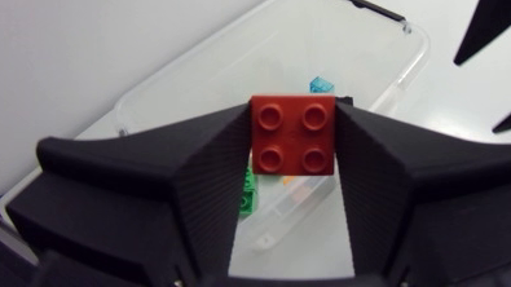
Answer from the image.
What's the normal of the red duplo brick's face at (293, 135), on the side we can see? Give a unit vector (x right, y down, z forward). (-0.16, 0.20, -0.97)
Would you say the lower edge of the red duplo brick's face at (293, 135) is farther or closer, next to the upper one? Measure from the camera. farther
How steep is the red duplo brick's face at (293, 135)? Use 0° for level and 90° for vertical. 40°
